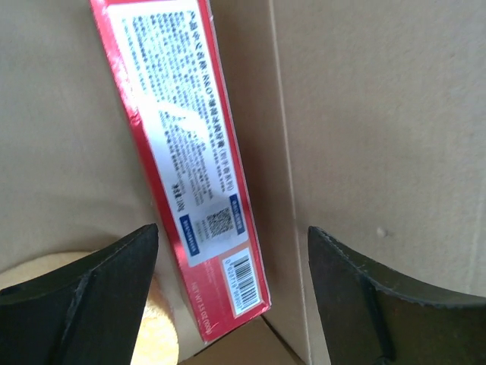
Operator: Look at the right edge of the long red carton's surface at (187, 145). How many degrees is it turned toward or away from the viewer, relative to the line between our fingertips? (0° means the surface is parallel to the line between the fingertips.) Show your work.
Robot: Normal (right, down, forward): (0.48, 0.22, -0.85)
Line between the fingertips: (1.00, 0.00, 0.00)
Result: Away by 29 degrees.
